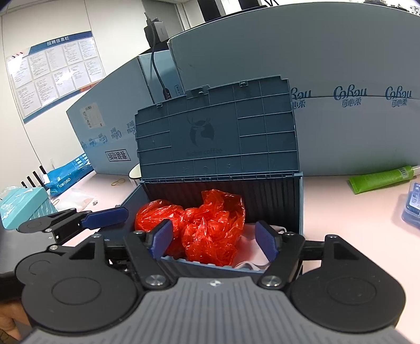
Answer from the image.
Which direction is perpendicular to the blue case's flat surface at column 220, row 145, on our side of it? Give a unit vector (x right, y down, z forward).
[-0.43, 0.14, -0.89]
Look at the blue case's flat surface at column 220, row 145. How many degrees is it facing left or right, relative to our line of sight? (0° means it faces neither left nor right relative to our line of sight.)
23 deg left
